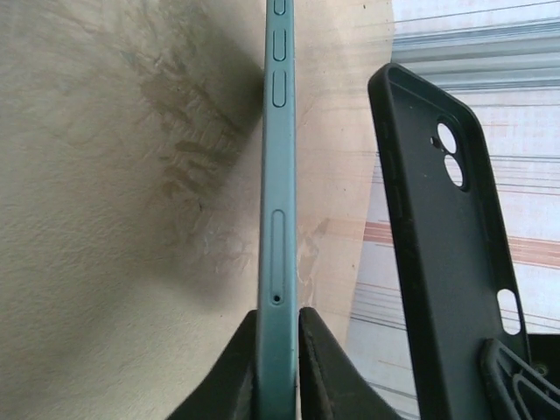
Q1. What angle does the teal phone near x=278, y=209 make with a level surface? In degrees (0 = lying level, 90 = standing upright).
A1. 13 degrees.

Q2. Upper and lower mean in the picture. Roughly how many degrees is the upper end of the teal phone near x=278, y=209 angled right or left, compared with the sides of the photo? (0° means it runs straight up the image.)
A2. 0 degrees.

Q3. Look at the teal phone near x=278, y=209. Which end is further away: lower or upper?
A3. The upper end.

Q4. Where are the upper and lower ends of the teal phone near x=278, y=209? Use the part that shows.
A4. x=278, y=0 and x=278, y=419

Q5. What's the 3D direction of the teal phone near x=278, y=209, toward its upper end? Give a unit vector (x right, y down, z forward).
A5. x=0.00, y=-0.95, z=0.31

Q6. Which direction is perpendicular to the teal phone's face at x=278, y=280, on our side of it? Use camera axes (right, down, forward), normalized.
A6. x=0.08, y=-0.30, z=-0.95

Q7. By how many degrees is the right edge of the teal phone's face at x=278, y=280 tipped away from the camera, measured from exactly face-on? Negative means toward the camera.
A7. 5

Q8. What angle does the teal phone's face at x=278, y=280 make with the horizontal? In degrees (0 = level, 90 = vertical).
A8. 63 degrees.

